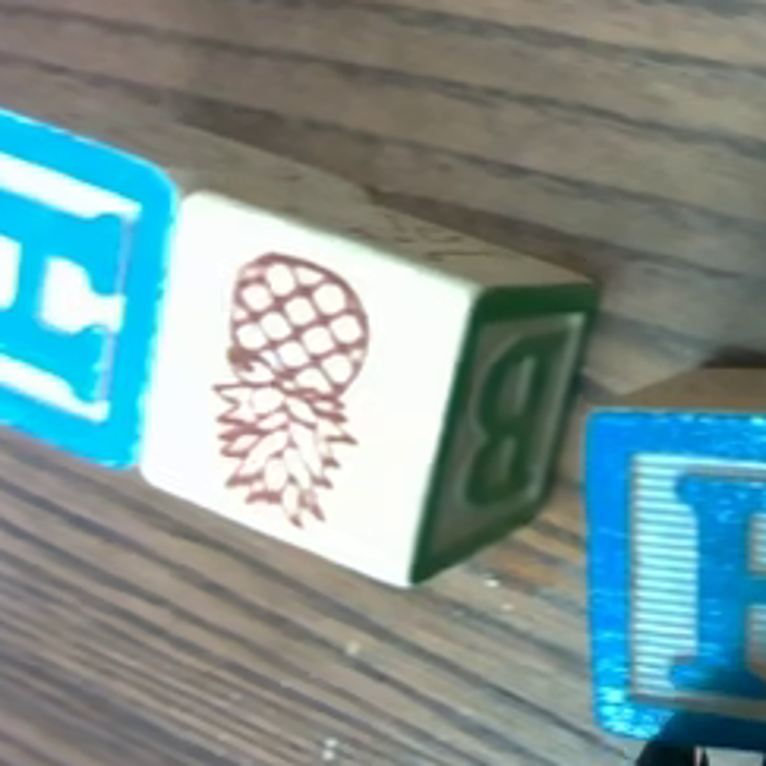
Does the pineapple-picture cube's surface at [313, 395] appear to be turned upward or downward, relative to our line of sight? downward
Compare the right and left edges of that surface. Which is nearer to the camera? the right edge
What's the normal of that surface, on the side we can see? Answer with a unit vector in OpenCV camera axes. (-0.54, 0.11, -0.84)
